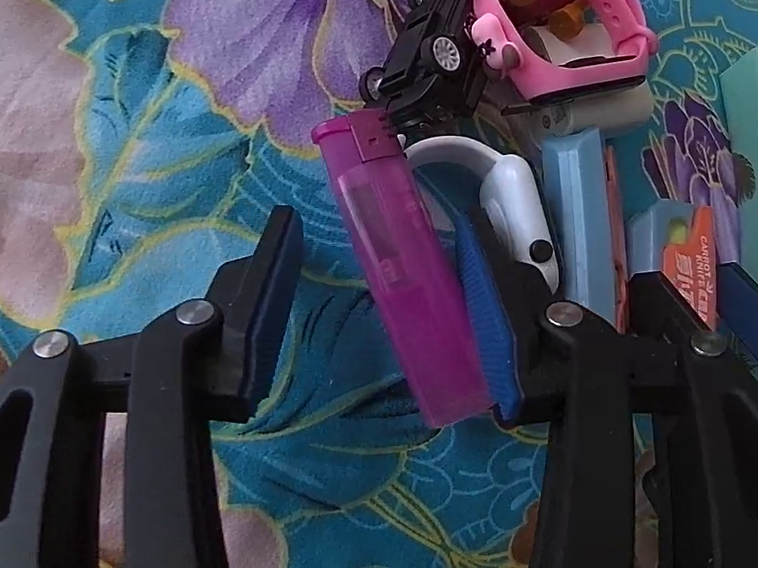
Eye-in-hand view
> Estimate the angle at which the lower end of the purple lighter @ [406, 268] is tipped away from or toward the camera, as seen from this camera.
4 deg toward the camera.
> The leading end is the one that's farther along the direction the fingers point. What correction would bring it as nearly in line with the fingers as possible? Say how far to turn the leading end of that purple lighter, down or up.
Turn it 49 deg down.
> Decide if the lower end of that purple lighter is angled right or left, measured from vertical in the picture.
Right.
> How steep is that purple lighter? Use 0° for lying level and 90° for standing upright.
3 deg.
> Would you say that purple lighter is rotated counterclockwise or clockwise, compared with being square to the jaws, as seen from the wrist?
Counterclockwise.
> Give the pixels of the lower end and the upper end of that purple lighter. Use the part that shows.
[464, 421] and [349, 112]
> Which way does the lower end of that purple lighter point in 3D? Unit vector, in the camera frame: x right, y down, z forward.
x=0.33, y=0.94, z=-0.04
